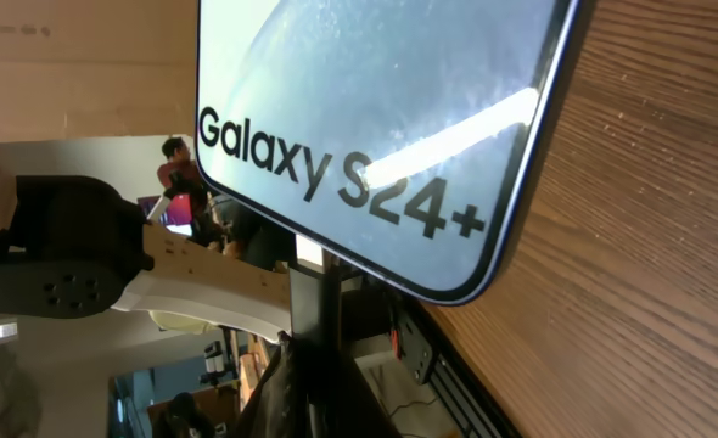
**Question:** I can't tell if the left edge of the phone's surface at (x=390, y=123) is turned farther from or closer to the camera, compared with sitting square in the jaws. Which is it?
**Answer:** farther from the camera

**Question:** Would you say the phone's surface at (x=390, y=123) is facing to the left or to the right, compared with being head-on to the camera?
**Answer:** to the left

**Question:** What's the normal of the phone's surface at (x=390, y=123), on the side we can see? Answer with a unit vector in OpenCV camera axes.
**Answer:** (-0.56, 0.13, -0.82)

